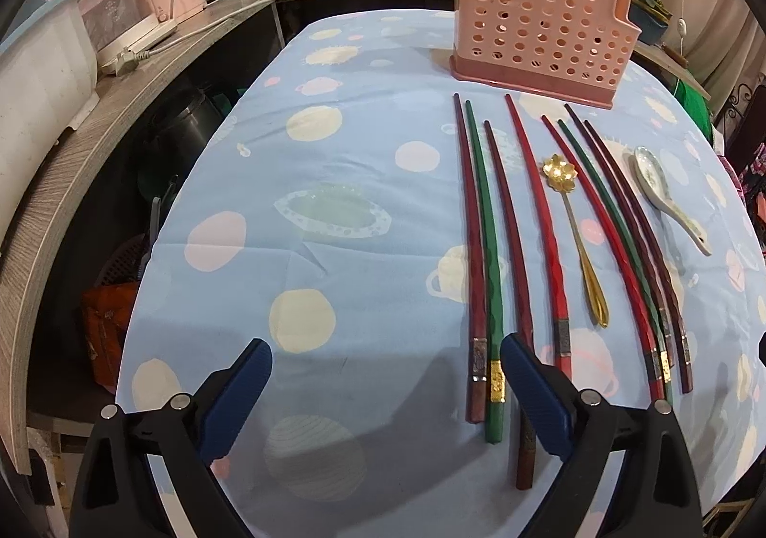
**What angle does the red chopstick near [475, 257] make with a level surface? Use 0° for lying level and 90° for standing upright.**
0°

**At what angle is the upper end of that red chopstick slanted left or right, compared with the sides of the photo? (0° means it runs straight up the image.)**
4° left

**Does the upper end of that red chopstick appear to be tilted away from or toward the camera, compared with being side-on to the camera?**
away

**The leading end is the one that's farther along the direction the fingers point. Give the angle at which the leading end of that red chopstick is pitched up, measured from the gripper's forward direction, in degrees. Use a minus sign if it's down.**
47

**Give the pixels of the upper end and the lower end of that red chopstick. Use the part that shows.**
[455, 93] and [475, 423]

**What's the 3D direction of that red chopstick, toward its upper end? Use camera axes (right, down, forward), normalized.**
(0.09, -0.91, 0.41)

